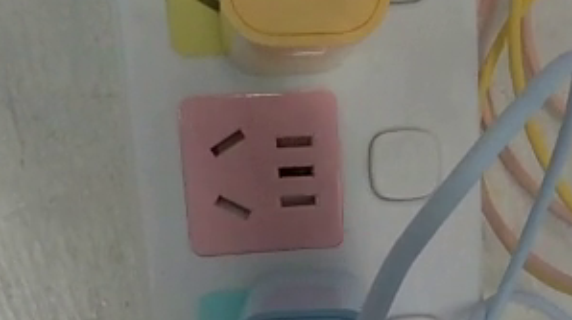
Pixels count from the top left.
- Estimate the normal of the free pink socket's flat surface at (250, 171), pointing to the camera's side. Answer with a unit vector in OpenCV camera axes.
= x=0.03, y=-0.04, z=-1.00
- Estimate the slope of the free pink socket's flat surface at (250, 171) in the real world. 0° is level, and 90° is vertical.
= 3 deg
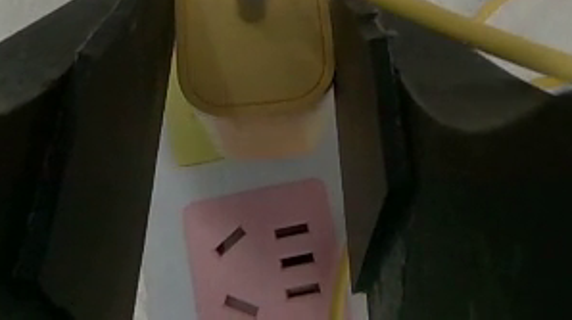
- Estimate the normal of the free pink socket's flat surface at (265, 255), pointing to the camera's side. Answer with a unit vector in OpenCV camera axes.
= x=-0.08, y=0.13, z=-0.99
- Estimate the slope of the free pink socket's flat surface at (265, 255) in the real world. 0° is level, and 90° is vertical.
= 1 deg
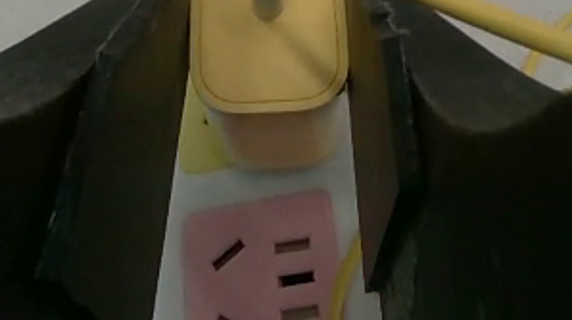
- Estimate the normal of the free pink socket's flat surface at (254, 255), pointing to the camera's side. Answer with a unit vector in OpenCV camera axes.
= x=-0.10, y=-0.15, z=-0.98
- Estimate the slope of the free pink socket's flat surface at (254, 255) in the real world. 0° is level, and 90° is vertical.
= 9 deg
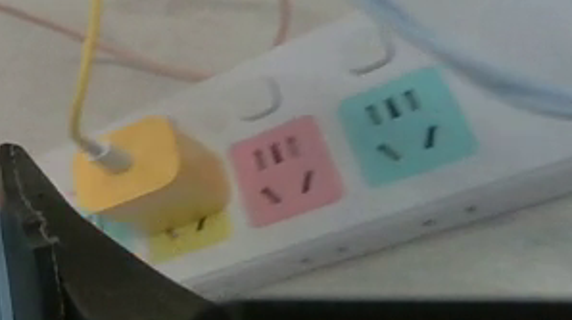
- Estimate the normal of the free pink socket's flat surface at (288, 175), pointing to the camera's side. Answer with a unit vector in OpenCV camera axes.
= x=-0.35, y=-0.24, z=-0.90
